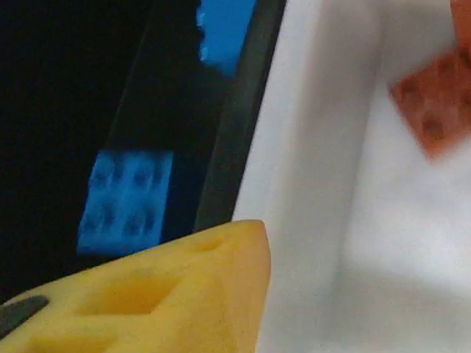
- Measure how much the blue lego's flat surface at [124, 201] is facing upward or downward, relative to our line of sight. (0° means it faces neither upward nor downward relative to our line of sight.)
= 4 deg upward
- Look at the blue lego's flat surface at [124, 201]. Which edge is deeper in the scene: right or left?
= the left edge
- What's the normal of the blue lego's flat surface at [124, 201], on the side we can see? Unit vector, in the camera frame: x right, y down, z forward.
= [-0.46, -0.07, -0.89]
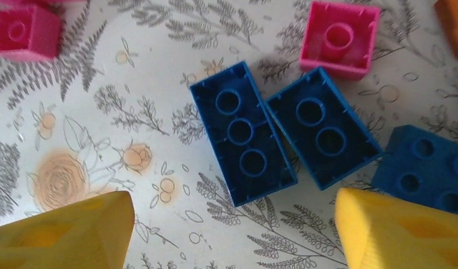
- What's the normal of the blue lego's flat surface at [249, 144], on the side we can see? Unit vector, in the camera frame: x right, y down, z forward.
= [-0.23, -0.08, -0.97]
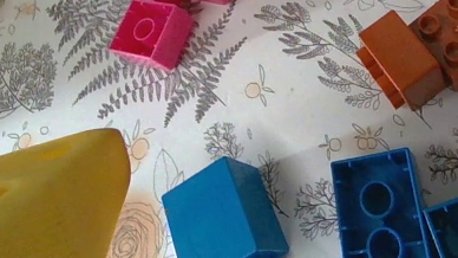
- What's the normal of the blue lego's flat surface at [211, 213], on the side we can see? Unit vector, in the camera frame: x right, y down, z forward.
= [-0.48, -0.25, -0.84]
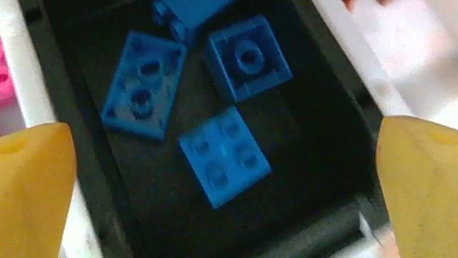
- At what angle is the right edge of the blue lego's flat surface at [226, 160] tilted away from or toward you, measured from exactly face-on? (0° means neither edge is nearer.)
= 8 deg away from me
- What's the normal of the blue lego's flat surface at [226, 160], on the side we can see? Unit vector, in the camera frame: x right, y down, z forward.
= [0.14, -0.11, -0.98]
